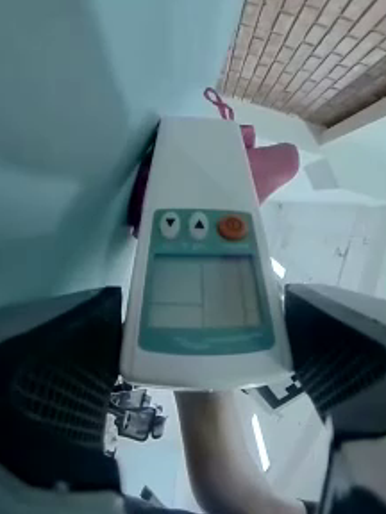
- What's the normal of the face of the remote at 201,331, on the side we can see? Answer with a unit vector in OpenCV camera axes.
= x=0.05, y=-0.57, z=-0.82
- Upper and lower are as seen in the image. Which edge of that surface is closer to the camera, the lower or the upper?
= The lower edge
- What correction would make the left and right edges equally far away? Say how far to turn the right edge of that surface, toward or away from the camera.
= Turn it 4° toward the camera
